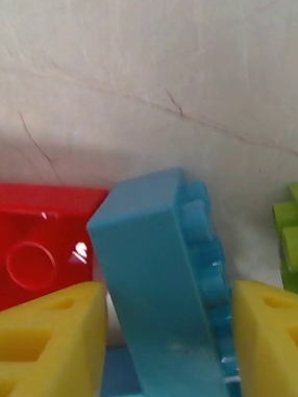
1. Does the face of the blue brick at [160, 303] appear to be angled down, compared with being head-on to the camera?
Yep.
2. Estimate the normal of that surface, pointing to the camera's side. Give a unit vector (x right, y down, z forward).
[-0.11, 0.32, -0.94]
